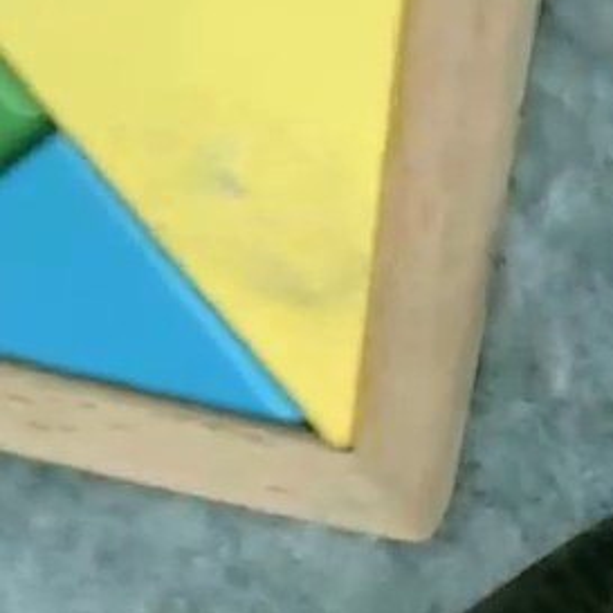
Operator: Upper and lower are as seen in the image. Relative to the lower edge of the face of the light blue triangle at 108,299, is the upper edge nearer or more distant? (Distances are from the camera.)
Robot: nearer
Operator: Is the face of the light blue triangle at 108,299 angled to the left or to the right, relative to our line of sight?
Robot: to the left
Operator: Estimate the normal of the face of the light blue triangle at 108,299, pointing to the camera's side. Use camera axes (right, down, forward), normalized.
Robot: [-0.37, 0.36, -0.86]
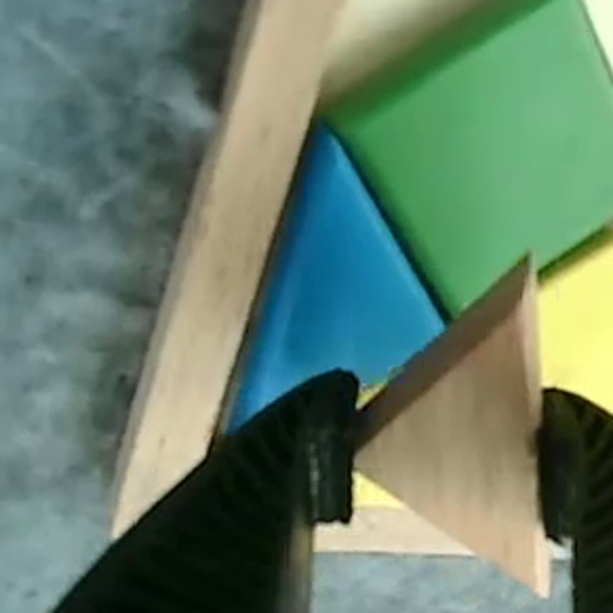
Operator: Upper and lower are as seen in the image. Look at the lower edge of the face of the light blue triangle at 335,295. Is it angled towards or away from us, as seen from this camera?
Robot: away from us
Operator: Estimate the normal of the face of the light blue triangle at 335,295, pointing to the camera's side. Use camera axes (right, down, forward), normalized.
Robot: [0.21, 0.49, -0.85]
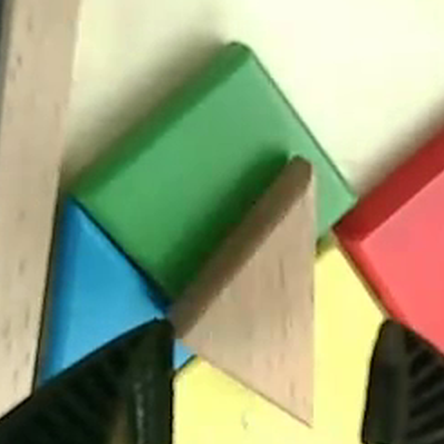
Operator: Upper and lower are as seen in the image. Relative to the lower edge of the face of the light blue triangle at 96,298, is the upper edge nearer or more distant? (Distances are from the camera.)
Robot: nearer
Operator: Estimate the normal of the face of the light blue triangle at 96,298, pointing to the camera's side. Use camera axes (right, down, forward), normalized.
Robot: [0.39, 0.35, -0.85]
